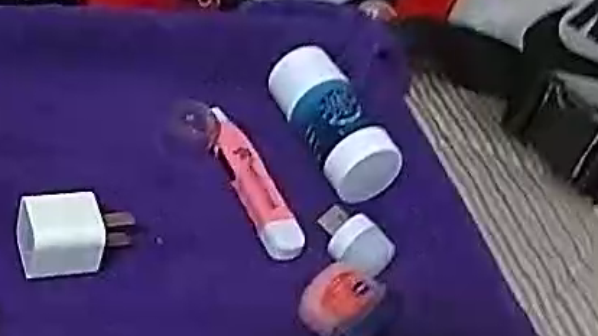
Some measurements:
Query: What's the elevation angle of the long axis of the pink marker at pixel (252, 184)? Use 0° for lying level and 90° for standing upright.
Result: 1°
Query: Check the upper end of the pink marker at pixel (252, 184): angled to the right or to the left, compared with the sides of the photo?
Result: to the left
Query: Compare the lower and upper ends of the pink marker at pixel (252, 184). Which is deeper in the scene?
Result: the upper end
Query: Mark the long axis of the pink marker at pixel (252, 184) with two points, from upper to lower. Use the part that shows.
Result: (209, 109) and (294, 260)
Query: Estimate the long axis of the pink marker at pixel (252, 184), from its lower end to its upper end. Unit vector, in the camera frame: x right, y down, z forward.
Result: [-0.44, -0.71, 0.54]
